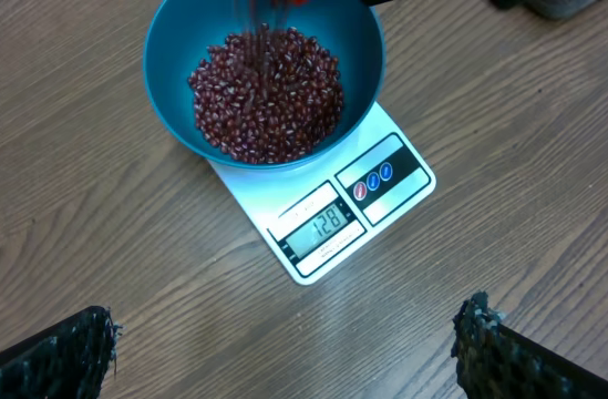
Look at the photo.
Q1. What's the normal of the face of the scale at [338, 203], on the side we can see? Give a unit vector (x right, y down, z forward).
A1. (0.07, -0.12, -0.99)

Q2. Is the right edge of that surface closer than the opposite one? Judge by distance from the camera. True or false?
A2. false

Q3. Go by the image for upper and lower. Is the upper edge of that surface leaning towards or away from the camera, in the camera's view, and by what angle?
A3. 6 deg away

